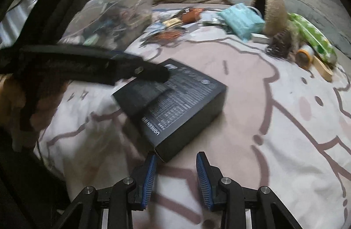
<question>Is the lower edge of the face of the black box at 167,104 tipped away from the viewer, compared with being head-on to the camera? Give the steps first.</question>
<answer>Normal (right, down, forward): x=-0.14, y=-0.55, z=-0.83
Result: no</answer>
